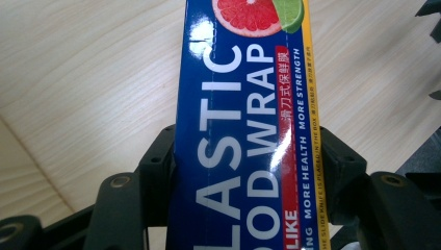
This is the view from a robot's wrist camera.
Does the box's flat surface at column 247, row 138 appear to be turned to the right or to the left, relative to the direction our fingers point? Left
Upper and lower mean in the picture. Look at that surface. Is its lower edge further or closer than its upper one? Closer
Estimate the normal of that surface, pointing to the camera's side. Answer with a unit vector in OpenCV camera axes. (-0.12, -0.31, -0.94)
